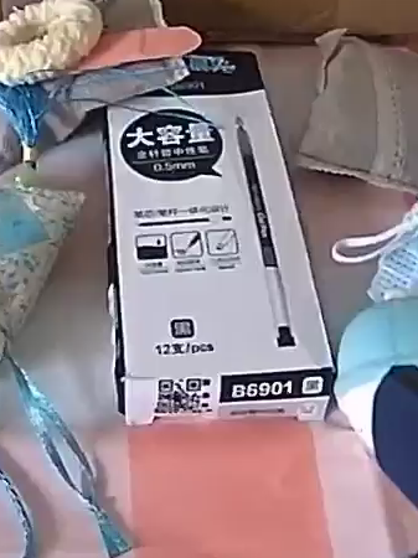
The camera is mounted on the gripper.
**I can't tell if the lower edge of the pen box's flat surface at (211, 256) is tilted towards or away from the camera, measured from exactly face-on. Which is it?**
towards

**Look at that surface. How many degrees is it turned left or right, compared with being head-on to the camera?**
right by 5 degrees

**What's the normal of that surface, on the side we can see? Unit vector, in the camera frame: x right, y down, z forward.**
(0.07, -0.61, -0.79)

